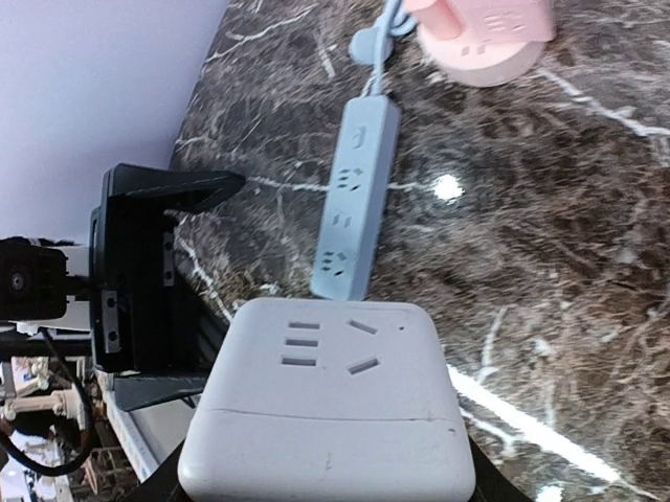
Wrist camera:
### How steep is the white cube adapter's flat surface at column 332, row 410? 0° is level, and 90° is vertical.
64°

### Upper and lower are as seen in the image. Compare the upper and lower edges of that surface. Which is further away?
upper

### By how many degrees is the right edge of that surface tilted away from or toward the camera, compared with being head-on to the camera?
away by 1°

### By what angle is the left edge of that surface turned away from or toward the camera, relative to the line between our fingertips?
toward by 1°

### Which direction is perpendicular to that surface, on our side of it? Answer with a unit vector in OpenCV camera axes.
[0.01, -0.87, -0.49]

